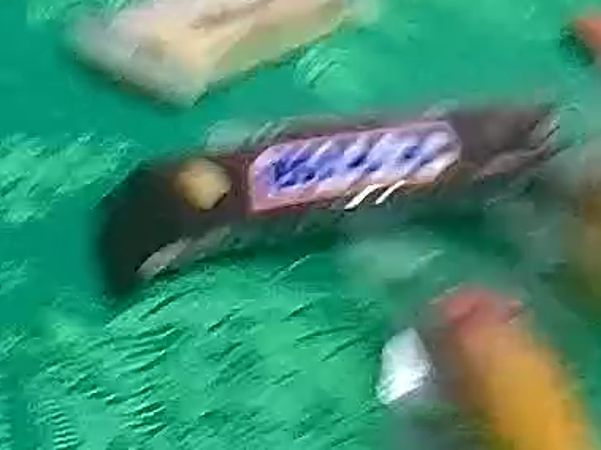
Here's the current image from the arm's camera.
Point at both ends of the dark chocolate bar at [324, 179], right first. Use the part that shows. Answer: [557, 134] and [92, 239]
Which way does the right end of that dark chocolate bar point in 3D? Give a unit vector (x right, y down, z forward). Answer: [0.86, -0.24, 0.46]
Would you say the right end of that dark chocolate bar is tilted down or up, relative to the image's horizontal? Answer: Up
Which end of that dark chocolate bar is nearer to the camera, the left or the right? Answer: Left
